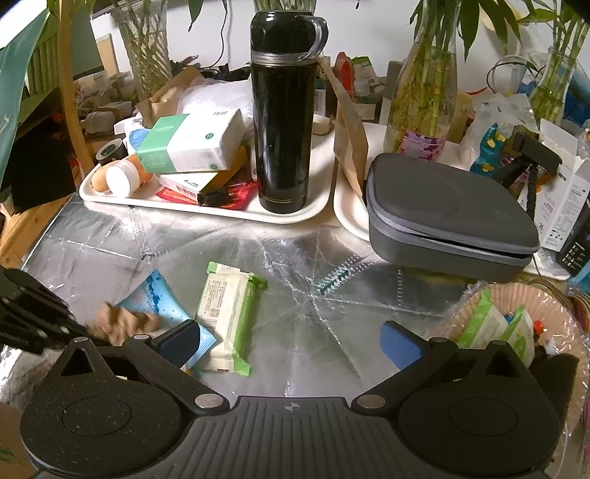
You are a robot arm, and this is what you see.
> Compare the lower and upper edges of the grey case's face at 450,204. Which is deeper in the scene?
upper
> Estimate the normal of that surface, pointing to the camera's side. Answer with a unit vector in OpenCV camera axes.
(-0.04, -0.70, -0.71)
